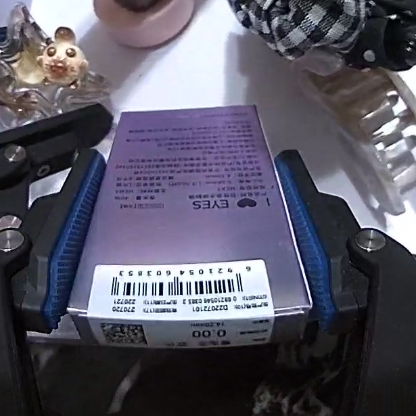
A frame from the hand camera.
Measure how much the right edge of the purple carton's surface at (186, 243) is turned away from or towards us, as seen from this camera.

towards us by 4°

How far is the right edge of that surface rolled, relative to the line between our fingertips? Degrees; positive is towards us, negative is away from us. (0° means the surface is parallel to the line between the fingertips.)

3

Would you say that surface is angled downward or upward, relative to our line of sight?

upward

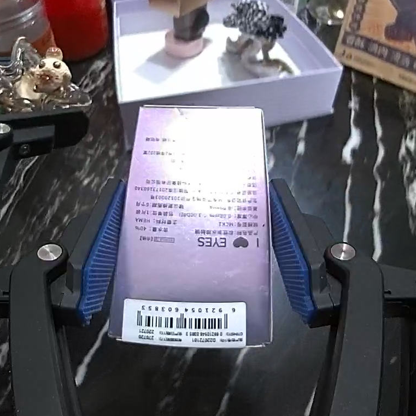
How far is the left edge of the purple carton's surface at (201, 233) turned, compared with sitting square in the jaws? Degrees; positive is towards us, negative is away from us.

-1

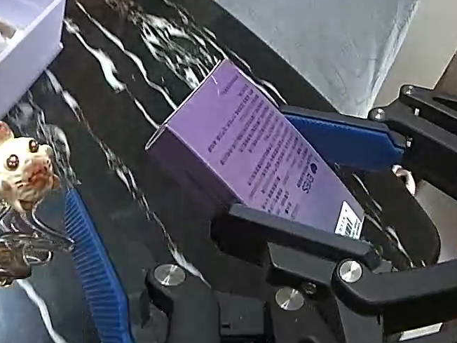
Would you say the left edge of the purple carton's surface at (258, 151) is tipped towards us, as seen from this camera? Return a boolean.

true

